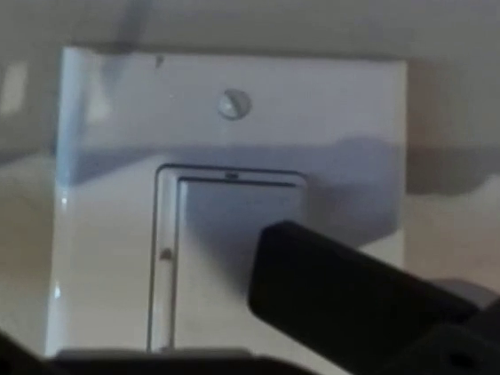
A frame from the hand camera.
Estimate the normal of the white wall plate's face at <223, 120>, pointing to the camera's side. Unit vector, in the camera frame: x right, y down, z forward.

x=0.31, y=-0.01, z=-0.95

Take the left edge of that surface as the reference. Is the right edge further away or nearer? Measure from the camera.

further away

